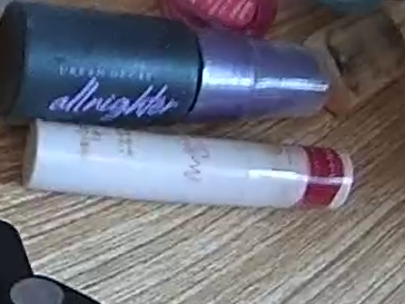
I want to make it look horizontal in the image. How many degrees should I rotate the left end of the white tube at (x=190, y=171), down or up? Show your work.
Ends: left (x=25, y=153); right (x=353, y=182)
Result: turn it 5° down
